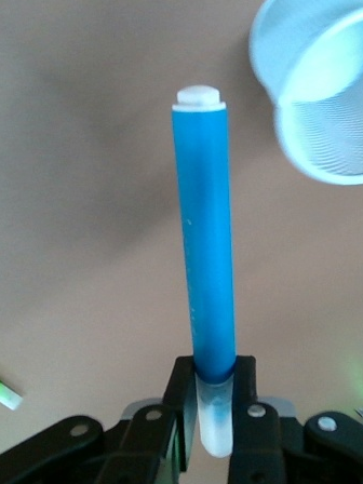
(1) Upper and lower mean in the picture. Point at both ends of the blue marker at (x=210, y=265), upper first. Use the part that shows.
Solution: (x=201, y=86) and (x=219, y=456)
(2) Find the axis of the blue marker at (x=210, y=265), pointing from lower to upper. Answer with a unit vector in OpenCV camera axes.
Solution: [-0.07, -0.90, -0.42]
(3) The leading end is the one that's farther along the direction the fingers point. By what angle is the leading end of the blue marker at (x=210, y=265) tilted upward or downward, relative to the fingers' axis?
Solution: down by 73 degrees
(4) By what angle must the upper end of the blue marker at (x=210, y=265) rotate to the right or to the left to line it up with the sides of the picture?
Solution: turn it right by 3 degrees
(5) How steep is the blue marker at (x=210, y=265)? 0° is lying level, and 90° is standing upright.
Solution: 16 degrees
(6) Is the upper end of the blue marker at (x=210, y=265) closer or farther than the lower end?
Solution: closer
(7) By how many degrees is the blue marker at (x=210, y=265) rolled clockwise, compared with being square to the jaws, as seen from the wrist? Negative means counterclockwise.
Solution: 0
